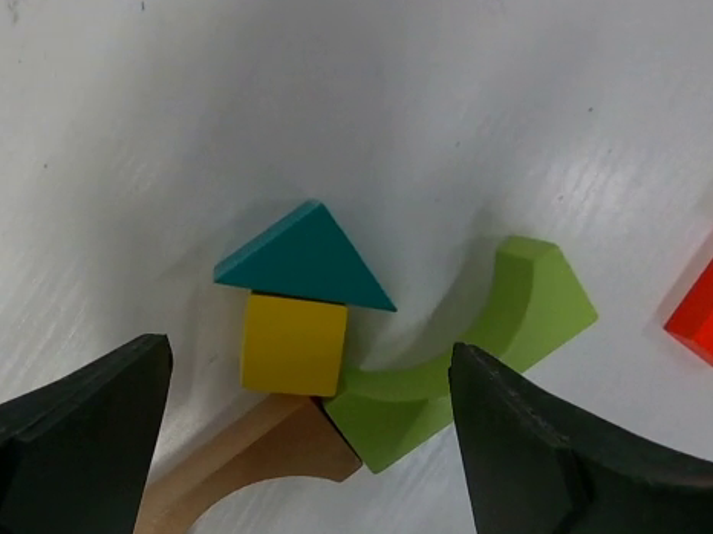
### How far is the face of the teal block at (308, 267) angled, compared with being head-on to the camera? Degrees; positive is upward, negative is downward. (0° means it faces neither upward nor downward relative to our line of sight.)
-9

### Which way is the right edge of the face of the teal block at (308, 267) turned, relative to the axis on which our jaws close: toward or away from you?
away

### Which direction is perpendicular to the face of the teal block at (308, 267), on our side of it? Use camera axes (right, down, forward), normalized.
(0.18, 0.16, -0.97)

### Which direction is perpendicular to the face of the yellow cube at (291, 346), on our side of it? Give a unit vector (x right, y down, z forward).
(0.13, 0.16, -0.98)

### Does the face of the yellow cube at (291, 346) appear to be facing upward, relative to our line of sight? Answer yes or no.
no

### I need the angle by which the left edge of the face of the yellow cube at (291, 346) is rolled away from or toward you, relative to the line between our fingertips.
5° toward

